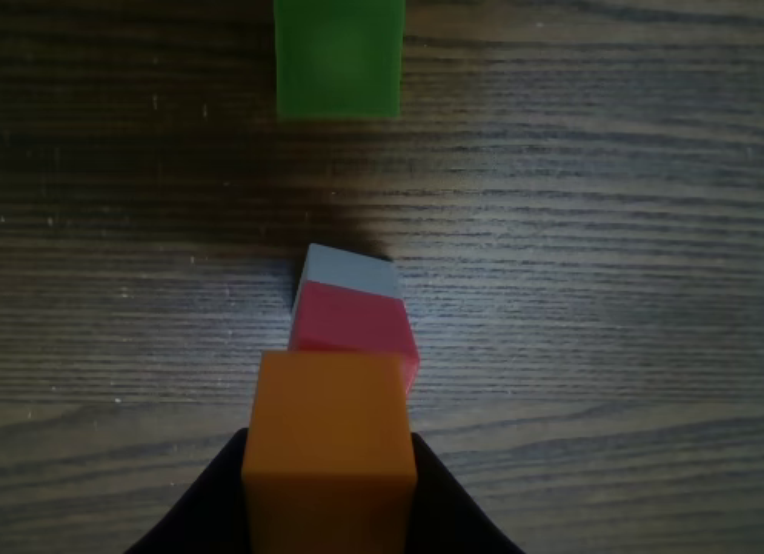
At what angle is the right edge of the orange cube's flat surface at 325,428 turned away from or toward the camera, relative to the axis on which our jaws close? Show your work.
Normal (right, down, forward): (0.10, -0.81, -0.58)
Line between the fingertips: (1.00, 0.01, 0.06)
Result: 3° away
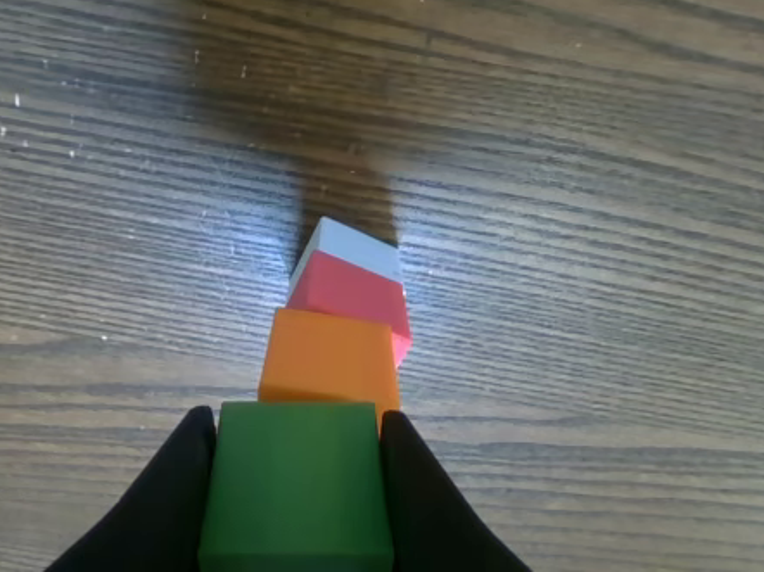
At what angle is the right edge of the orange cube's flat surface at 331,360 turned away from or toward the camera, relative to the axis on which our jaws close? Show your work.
Normal (right, down, forward): (0.21, -0.74, -0.64)
Line between the fingertips: (0.99, 0.02, 0.13)
Result: 6° away
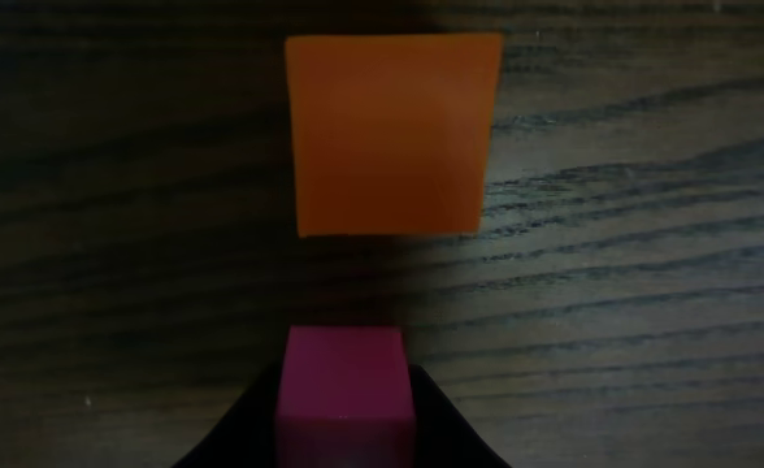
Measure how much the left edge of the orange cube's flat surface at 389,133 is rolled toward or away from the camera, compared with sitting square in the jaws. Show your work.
Normal (right, down, forward): (0.10, 0.39, -0.92)
Line between the fingertips: (1.00, 0.01, 0.04)
Result: 4° toward
